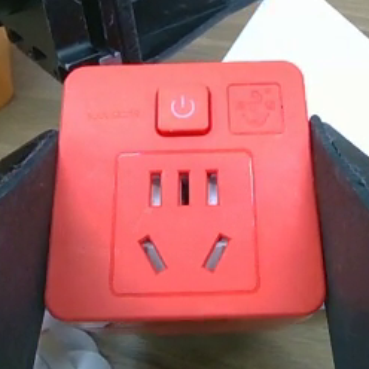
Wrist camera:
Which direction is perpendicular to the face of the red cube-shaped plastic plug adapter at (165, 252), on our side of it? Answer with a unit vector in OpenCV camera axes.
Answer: (-0.03, -0.19, -0.98)
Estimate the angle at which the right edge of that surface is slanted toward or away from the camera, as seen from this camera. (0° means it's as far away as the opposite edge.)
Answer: 3 deg toward
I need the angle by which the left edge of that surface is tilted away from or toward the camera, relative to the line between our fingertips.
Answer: 1 deg toward
